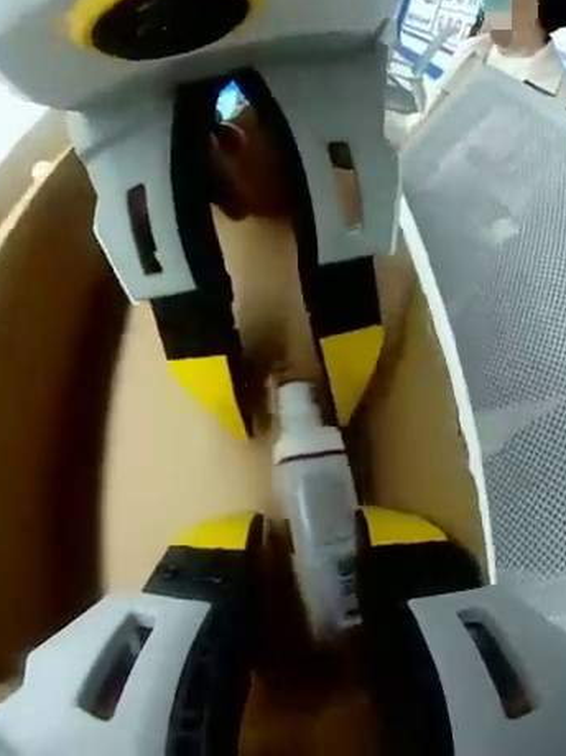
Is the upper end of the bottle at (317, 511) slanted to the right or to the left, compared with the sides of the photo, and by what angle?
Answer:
left by 9°
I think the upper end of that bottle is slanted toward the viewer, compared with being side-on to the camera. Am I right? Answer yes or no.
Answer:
no
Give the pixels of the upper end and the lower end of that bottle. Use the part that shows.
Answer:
(298, 381) and (338, 638)
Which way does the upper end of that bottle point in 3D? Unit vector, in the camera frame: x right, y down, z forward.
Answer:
[-0.09, -0.82, 0.56]
